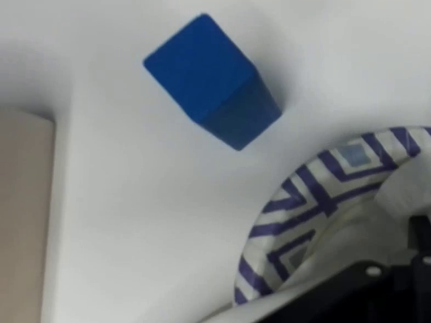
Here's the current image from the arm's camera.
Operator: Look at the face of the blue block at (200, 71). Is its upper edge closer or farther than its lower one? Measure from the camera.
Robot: farther
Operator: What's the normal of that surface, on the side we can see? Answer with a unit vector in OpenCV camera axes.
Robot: [-0.25, -0.09, -0.96]
